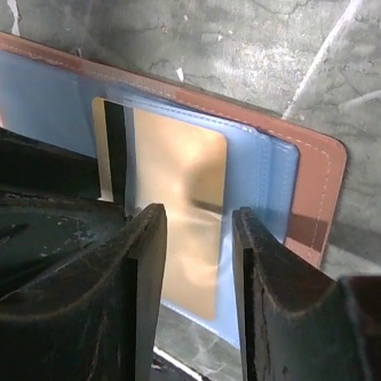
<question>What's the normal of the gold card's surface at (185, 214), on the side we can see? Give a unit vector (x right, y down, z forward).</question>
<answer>[-0.52, 0.52, -0.67]</answer>
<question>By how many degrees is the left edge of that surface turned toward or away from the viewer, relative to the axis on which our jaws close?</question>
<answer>Away from the viewer by 29°</answer>
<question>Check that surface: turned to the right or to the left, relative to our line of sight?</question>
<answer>To the left</answer>
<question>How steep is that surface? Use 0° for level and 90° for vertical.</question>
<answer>4°</answer>
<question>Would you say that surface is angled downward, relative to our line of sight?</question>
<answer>Yes</answer>
